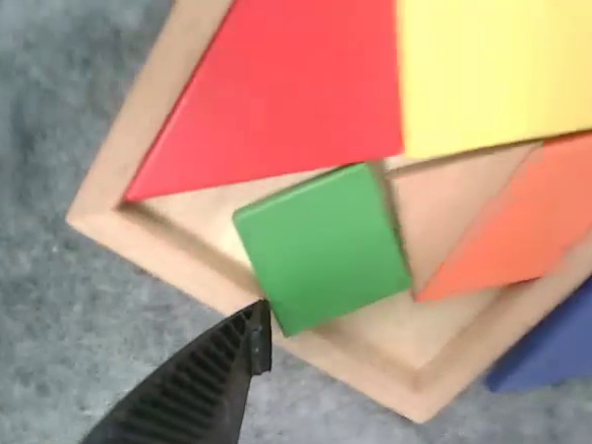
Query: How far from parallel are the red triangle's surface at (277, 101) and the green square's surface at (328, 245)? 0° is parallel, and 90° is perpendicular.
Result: 1°
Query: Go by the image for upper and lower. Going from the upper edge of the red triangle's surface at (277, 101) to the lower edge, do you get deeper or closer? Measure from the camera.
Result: Deeper
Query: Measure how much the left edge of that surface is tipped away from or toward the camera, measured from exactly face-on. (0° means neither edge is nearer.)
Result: 2° away
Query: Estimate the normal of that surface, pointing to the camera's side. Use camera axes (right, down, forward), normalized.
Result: (0.01, 0.38, -0.92)
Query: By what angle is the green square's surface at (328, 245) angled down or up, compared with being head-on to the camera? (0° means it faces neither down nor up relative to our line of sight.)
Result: 24° down
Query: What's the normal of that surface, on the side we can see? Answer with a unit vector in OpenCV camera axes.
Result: (0.00, 0.36, -0.93)
